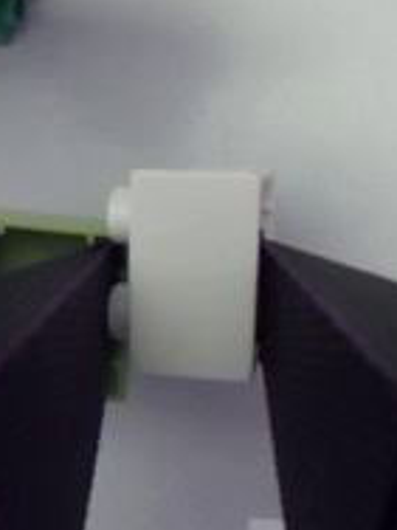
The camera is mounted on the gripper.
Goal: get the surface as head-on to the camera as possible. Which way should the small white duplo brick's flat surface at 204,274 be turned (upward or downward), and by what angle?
turn it 13 deg upward
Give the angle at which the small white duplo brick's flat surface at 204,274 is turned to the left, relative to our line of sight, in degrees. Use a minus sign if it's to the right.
5
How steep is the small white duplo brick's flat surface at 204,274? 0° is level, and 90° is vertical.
12 deg
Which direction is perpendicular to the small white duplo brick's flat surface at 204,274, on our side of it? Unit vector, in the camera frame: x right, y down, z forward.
[-0.10, 0.20, -0.97]
